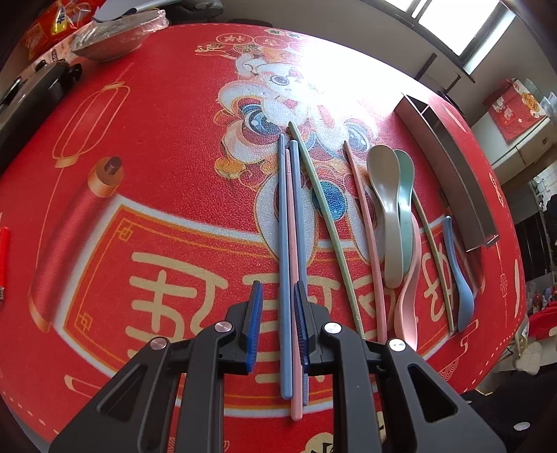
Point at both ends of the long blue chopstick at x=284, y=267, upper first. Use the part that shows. x=280, y=134 and x=285, y=399
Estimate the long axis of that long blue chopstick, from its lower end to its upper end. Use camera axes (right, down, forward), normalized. (-0.01, -0.92, 0.39)
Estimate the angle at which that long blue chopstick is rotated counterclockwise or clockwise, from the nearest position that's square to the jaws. 1 degree CCW.
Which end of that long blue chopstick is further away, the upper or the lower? Upper.
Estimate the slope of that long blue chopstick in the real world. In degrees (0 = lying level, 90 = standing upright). 1 degree.
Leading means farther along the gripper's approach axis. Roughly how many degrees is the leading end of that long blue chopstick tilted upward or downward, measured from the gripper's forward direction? 53 degrees up.
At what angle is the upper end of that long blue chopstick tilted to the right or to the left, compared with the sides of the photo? 1 degree left.
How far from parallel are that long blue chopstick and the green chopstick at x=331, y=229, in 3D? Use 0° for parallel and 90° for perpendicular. 14 degrees.
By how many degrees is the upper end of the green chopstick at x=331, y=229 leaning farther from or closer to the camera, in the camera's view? 18 degrees farther.
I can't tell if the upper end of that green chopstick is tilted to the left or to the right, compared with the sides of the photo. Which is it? Left.
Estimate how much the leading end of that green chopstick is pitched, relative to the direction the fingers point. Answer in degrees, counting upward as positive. 57
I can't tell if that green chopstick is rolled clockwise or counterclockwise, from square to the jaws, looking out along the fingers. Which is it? CCW.
